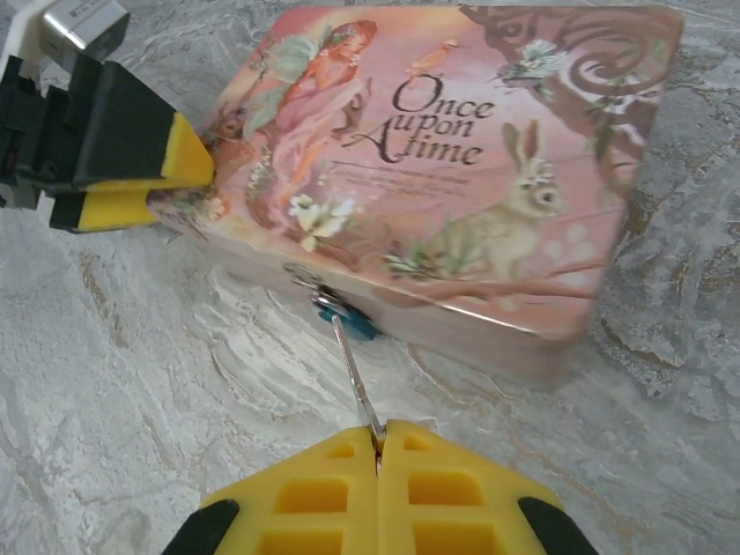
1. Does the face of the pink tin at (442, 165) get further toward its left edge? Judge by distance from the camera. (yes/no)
yes
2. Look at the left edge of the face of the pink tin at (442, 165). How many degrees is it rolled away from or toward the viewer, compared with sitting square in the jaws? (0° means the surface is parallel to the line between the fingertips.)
away from the viewer by 17 deg
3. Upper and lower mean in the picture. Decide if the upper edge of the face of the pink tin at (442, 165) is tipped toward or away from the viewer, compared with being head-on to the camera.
away from the viewer
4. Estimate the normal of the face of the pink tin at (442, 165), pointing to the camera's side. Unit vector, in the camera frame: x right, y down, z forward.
(-0.31, -0.43, -0.84)
